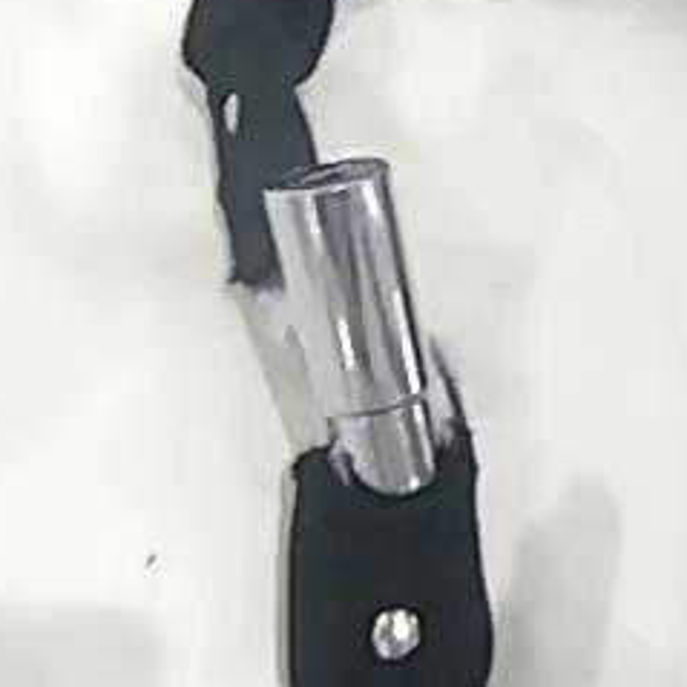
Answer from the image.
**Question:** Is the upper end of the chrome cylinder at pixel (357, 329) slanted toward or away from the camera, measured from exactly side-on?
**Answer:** toward the camera

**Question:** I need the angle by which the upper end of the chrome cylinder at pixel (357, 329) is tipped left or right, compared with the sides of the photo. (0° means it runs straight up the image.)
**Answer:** left by 15°

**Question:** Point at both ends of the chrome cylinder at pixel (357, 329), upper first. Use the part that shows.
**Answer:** (315, 166) and (401, 495)

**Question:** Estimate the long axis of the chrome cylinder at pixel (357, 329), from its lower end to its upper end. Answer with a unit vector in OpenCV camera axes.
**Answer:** x=-0.25, y=-0.93, z=-0.28

